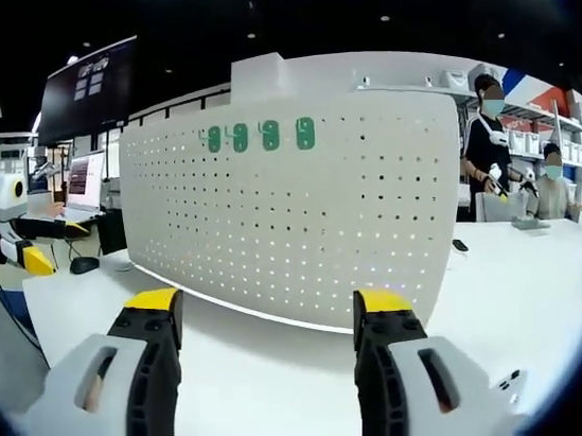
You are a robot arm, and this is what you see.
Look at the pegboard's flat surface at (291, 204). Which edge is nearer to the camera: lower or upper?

the upper edge

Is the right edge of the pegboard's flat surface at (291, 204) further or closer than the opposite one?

closer

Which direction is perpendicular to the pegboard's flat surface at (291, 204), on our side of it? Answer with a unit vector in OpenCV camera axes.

(-0.31, 0.22, -0.92)

